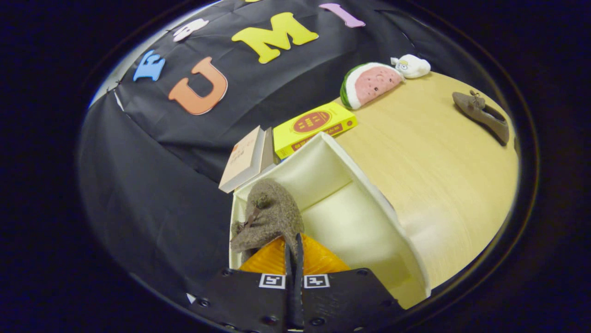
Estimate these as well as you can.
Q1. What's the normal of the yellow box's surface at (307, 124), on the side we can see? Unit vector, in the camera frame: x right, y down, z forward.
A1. x=-0.43, y=-0.60, z=-0.67

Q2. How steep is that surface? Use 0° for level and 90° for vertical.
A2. 11 deg

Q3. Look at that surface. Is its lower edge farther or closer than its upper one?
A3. closer

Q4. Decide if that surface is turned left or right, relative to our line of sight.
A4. left

